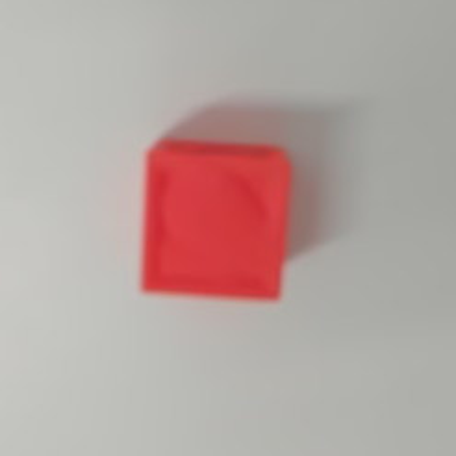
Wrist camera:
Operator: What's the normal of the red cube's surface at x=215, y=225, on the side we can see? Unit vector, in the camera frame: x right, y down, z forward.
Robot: (0.02, 0.15, -0.99)
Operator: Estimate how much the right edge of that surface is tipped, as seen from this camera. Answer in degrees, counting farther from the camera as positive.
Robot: 0
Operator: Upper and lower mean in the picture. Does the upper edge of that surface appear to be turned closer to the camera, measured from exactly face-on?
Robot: Yes.
